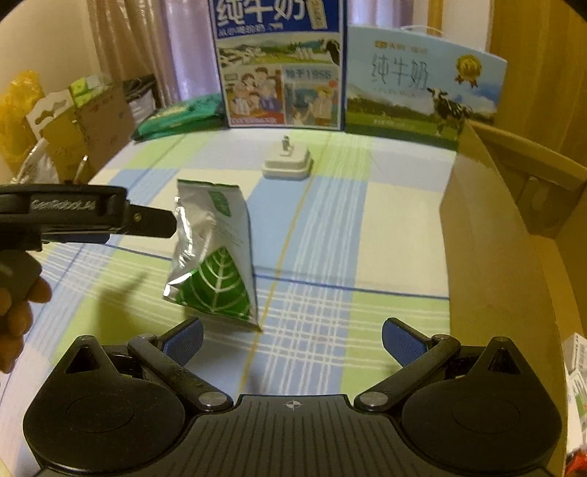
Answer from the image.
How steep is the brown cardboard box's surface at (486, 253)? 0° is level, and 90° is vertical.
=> 87°
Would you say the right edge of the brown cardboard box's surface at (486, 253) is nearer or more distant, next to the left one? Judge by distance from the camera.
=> Nearer
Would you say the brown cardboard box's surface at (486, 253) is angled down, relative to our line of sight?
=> Nope
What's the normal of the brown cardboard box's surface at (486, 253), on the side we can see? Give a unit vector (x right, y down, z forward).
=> (-0.96, -0.13, 0.25)
